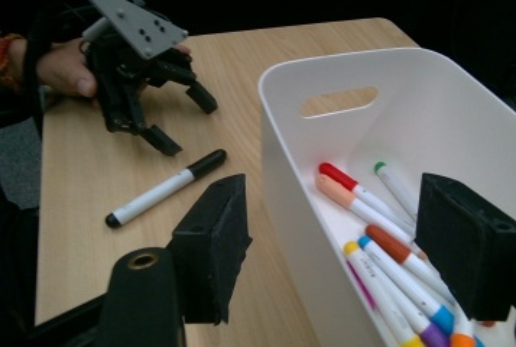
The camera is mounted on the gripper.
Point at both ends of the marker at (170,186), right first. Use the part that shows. (226,154) and (106,223)
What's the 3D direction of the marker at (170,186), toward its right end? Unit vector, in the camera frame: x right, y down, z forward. [0.77, -0.51, 0.39]
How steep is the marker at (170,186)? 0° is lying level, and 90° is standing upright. 0 degrees
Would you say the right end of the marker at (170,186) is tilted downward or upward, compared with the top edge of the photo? upward
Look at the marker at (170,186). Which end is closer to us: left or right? the left end
